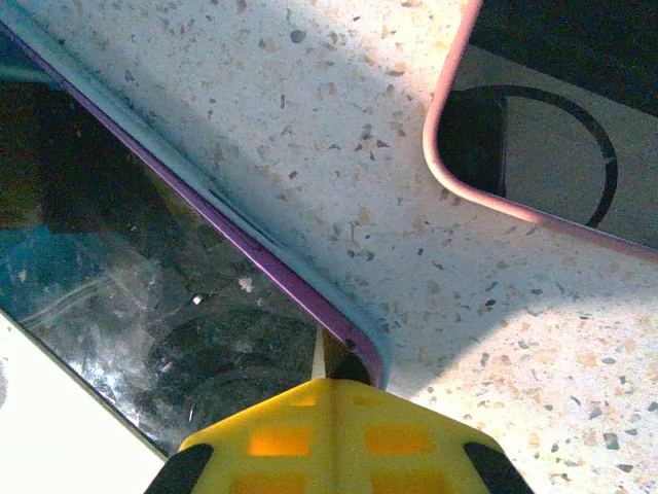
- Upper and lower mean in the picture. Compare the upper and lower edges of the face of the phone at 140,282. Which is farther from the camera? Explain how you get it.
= Normal (right, down, forward): (-0.24, 0.22, -0.95)
Result: lower
